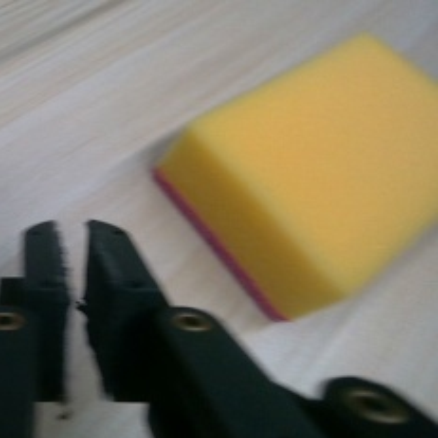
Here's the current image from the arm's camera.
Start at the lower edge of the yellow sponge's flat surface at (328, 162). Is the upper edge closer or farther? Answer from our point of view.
farther
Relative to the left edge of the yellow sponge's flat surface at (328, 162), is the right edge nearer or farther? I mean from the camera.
farther
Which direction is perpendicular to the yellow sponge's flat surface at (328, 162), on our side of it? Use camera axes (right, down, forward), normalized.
[0.48, -0.44, -0.76]
